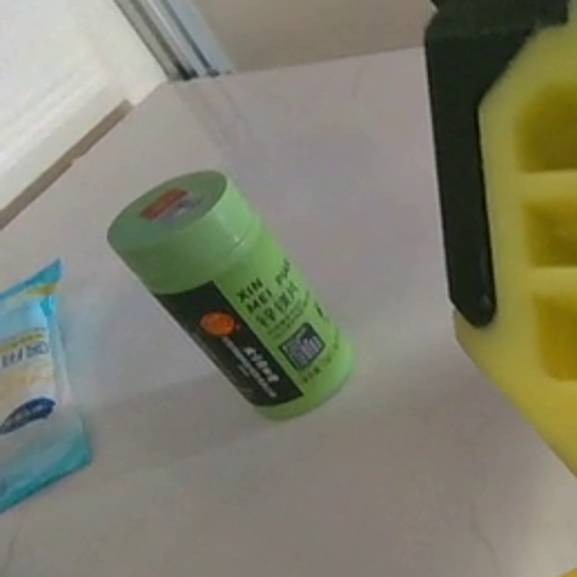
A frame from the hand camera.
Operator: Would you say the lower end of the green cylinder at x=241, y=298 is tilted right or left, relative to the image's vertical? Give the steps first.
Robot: Ends: lower x=322, y=402; upper x=155, y=187
Result: Right
